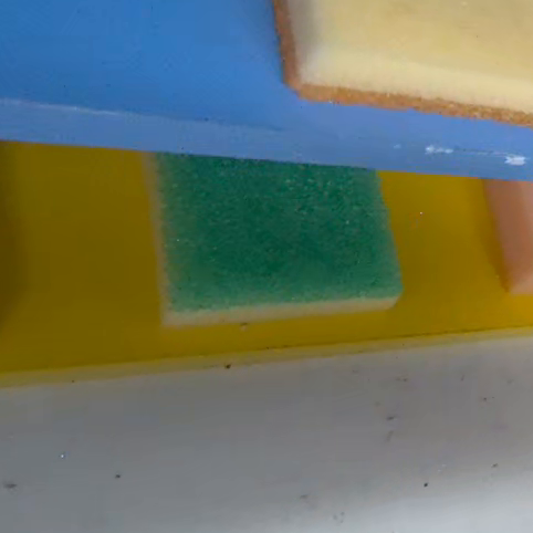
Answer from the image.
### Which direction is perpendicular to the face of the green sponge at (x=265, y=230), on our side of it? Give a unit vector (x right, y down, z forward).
[0.23, -0.39, -0.89]

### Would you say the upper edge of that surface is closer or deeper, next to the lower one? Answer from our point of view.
Deeper.

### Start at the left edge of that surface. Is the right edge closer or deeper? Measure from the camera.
Deeper.

